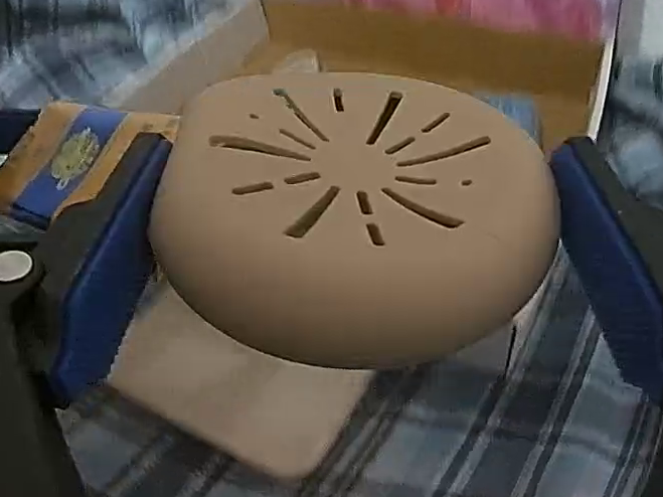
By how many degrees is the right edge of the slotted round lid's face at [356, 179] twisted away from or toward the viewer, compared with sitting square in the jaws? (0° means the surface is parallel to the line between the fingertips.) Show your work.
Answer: Normal (right, down, forward): [0.02, -0.68, -0.73]
Line between the fingertips: [1.00, 0.01, -0.04]
Result: Away from the viewer by 2 degrees
